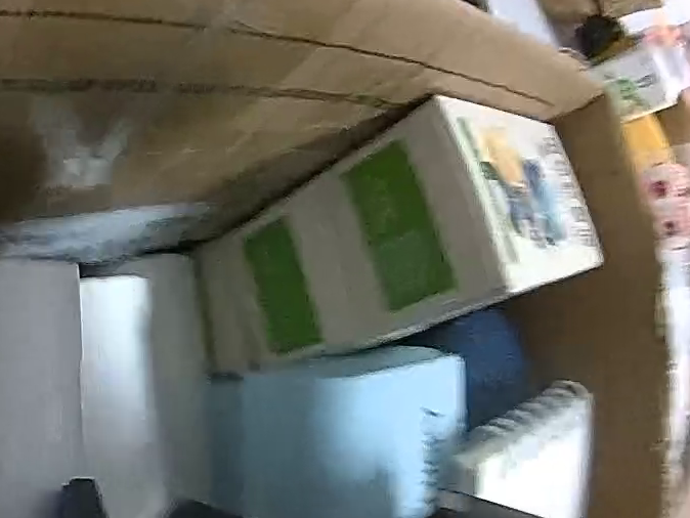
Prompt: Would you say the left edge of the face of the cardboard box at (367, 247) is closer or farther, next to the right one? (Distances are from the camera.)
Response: farther

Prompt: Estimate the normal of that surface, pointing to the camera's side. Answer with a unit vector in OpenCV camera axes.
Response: x=-0.57, y=0.10, z=-0.81

